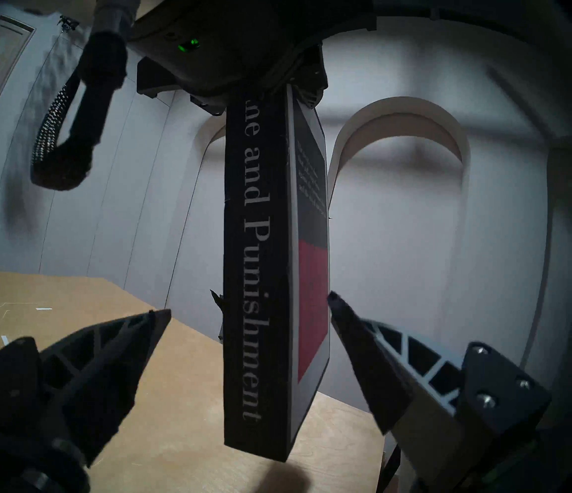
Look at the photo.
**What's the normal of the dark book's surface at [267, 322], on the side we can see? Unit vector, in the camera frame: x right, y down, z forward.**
x=-0.30, y=-0.07, z=-0.95

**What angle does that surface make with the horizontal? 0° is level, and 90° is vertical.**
88°

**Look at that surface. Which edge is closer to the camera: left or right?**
The right edge

